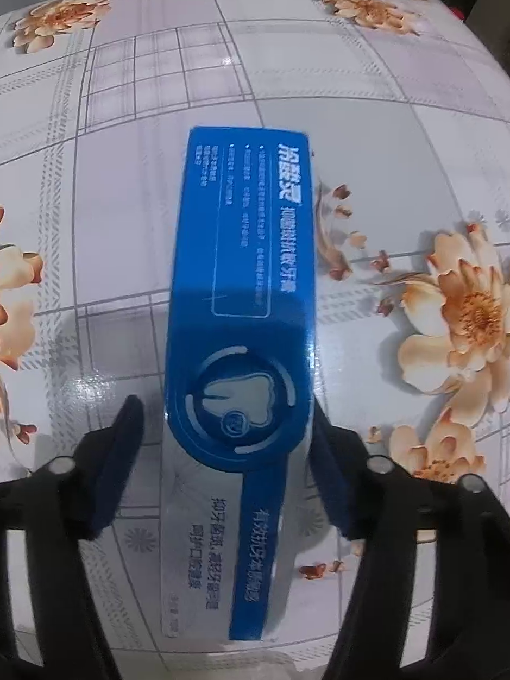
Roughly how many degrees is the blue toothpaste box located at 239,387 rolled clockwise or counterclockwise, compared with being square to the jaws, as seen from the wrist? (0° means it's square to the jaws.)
3° clockwise

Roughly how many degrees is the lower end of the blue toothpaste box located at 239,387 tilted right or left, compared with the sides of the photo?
3° left

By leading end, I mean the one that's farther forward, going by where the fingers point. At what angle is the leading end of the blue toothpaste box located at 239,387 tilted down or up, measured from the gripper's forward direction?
66° up

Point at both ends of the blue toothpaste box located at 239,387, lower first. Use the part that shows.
222,641 and 247,127

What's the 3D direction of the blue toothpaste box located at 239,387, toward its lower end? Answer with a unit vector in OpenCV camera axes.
(-0.04, 1.00, -0.09)

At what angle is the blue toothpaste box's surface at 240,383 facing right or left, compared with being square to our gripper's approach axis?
2° left

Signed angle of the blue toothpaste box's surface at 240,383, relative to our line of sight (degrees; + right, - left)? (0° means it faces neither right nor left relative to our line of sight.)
2

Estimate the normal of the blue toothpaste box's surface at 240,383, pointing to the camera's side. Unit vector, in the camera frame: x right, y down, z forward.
(0.08, -0.09, -0.99)

